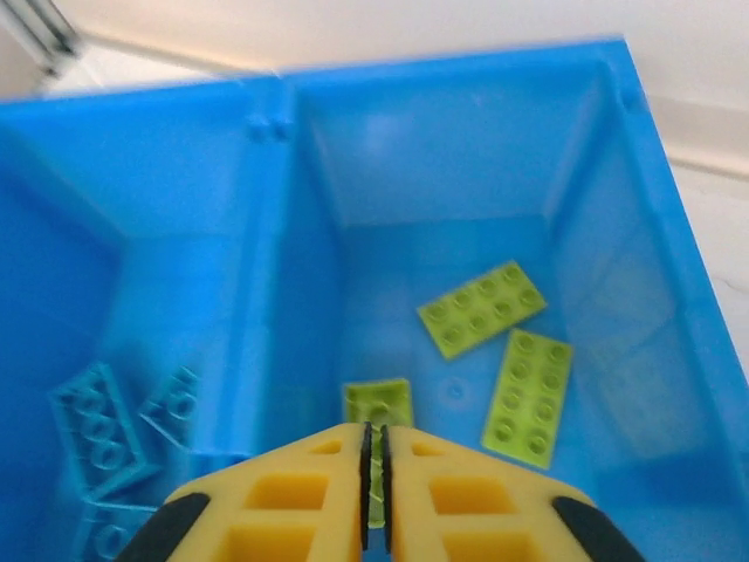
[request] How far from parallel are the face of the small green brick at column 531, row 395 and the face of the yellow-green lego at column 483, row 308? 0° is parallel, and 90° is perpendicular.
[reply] 2 degrees
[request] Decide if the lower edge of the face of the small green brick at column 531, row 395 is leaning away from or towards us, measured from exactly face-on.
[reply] towards us
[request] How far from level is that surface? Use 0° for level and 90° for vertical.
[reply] 1 degree
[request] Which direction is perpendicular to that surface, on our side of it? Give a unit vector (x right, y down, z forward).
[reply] [-0.14, -0.43, -0.89]
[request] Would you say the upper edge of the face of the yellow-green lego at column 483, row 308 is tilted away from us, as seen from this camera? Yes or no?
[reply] yes
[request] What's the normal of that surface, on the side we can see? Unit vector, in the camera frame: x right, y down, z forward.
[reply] [-0.13, -0.40, -0.91]
